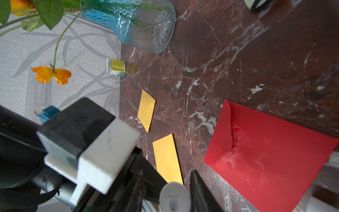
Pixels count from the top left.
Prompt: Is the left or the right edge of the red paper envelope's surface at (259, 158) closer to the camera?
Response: right

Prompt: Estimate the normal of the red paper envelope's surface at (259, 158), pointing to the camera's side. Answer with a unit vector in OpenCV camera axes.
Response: (-0.78, -0.03, -0.63)

